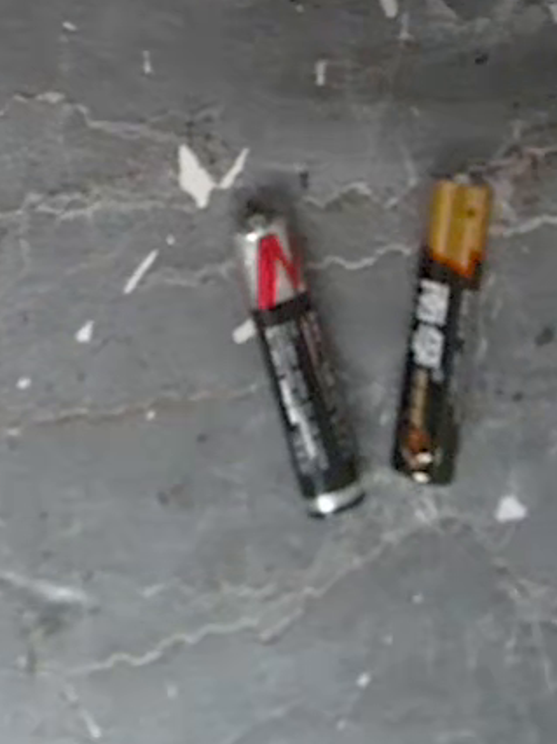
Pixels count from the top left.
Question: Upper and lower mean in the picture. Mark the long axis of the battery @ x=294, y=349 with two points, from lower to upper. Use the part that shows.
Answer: x=338, y=512 and x=253, y=199

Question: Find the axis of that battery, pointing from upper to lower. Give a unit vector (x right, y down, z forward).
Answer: [0.28, 0.94, 0.20]

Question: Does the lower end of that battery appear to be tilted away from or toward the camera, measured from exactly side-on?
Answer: away

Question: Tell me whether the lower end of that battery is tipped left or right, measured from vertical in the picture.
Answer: right

